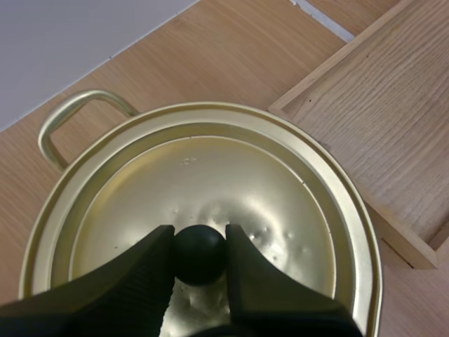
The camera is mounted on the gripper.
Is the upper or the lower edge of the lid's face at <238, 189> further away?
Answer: The upper edge
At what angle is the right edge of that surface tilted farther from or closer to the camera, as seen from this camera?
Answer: Closer to the camera by 1°
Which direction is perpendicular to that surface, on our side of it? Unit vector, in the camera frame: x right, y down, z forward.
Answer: (-0.07, -0.33, -0.94)
